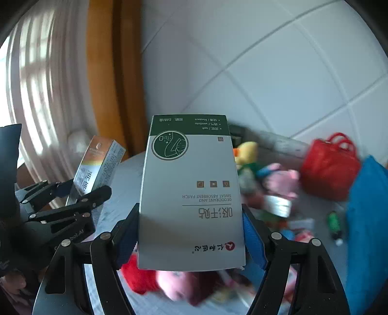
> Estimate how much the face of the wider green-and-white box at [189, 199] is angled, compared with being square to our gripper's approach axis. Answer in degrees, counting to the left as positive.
0
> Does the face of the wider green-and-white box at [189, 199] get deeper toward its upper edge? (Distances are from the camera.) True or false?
true
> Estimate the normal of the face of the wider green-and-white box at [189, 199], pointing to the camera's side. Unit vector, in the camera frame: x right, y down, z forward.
[0.01, -0.48, -0.88]
